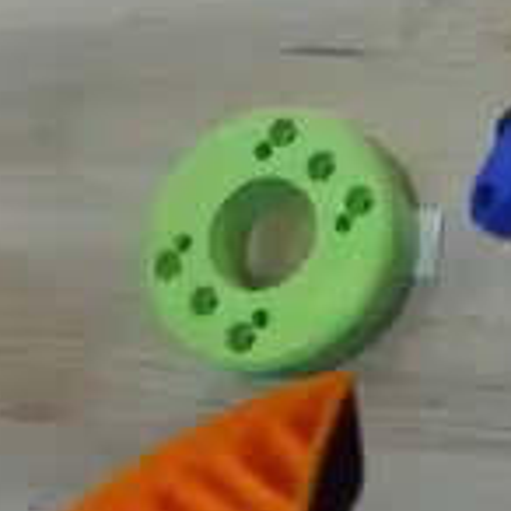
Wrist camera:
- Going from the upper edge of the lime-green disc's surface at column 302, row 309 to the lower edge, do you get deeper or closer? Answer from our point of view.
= Closer.
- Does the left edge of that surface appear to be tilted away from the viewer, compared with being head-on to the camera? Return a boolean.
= True
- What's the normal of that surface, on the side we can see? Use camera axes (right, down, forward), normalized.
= x=-0.49, y=-0.26, z=-0.83
